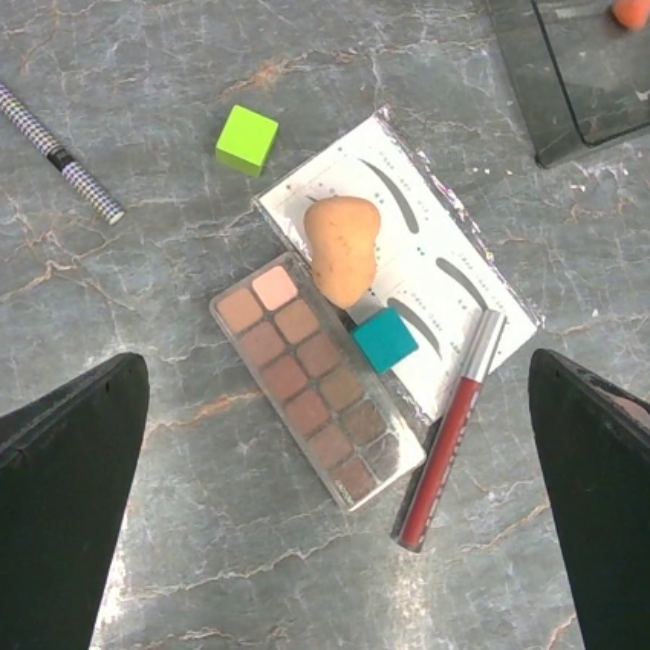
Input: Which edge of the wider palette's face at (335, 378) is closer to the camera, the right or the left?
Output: the left edge
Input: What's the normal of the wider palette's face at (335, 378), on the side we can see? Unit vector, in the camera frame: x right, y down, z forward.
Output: x=0.15, y=-0.06, z=-0.99
